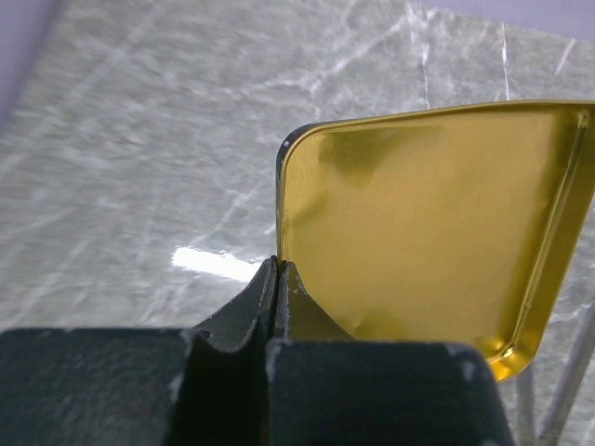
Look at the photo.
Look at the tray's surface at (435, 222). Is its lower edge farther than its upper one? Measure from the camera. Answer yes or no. Yes.
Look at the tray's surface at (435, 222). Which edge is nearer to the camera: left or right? The left edge.
